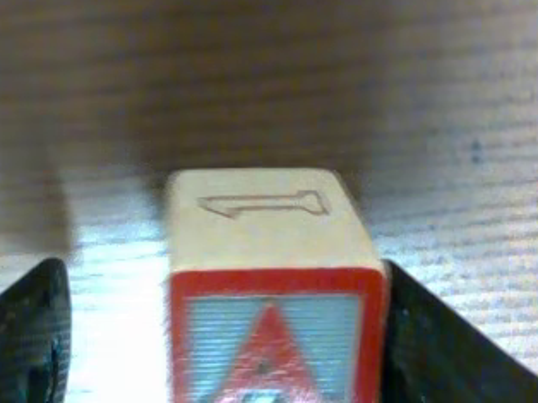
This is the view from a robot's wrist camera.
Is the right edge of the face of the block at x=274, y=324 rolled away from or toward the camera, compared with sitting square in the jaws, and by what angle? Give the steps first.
Normal (right, down, forward): x=0.12, y=0.36, z=-0.93
Line between the fingertips: x=0.99, y=0.00, z=0.10
Result: Away from the camera by 1°

